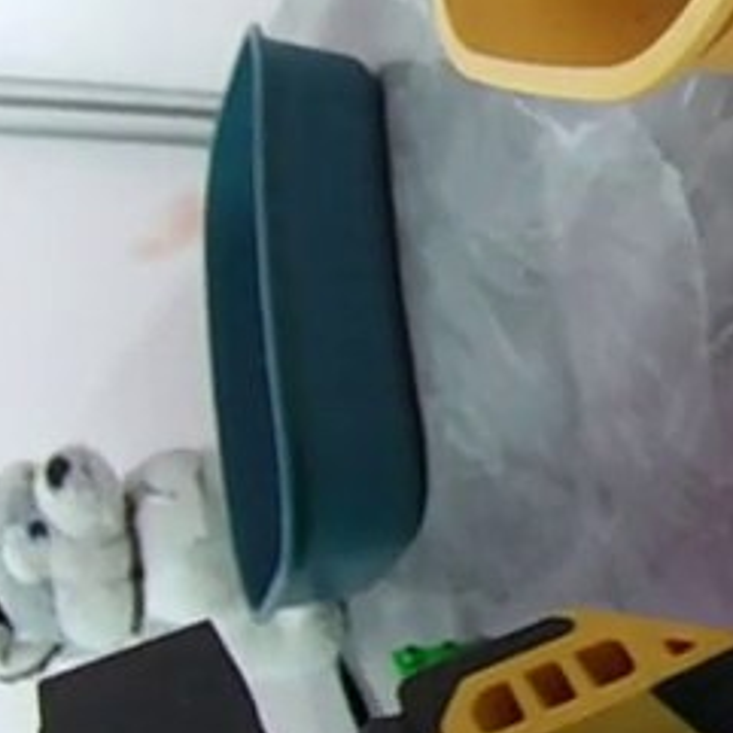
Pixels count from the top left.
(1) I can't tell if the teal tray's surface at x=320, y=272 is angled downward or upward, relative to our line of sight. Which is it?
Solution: Up.
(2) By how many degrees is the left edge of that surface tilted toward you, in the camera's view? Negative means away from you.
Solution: 26
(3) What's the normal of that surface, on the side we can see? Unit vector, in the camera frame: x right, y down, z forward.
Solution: x=0.41, y=-0.39, z=-0.83
